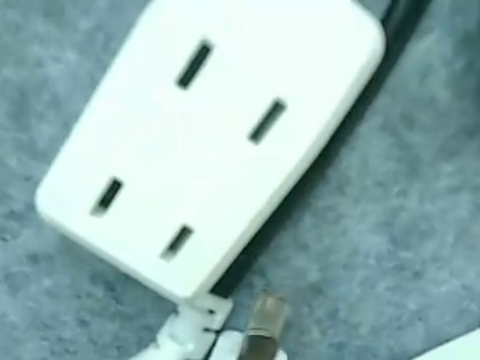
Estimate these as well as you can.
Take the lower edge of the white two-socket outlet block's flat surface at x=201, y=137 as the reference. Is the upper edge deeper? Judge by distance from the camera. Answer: No.
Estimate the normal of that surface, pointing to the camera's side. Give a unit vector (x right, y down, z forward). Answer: [-0.05, 0.22, -0.97]
